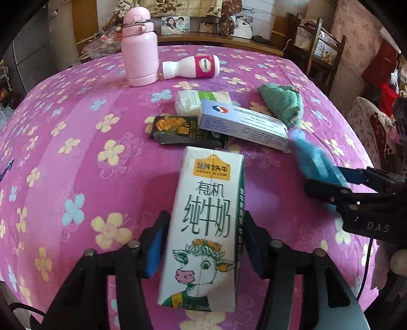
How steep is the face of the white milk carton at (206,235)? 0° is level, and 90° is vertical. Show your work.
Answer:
Normal (right, down, forward): [0.05, -0.55, -0.83]
Up: [0.06, -0.57, -0.82]
Result: 2°
